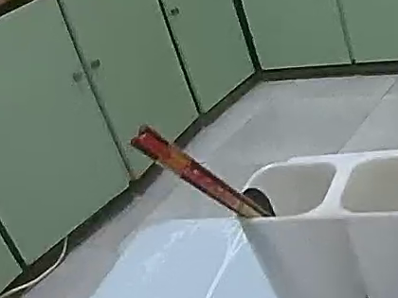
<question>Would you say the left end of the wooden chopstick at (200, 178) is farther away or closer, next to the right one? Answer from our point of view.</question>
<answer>closer</answer>
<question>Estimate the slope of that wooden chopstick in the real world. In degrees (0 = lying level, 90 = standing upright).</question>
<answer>60 deg</answer>
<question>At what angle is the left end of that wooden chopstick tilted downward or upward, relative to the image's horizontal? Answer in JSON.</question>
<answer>{"direction": "up", "degrees": 34}</answer>
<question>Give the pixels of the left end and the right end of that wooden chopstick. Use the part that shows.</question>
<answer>(136, 133) and (266, 221)</answer>
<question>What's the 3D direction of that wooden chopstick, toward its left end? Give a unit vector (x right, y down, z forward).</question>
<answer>x=-0.73, y=-0.52, z=-0.46</answer>
